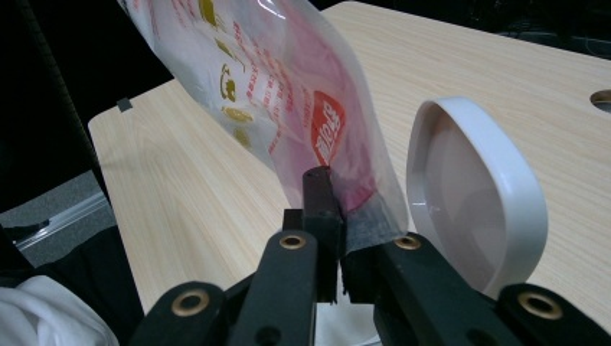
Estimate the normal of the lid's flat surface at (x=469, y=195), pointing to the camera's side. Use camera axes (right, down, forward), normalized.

(-0.98, 0.18, 0.03)

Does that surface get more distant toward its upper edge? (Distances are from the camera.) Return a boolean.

false

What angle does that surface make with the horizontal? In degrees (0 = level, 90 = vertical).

88°

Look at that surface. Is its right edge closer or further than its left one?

closer

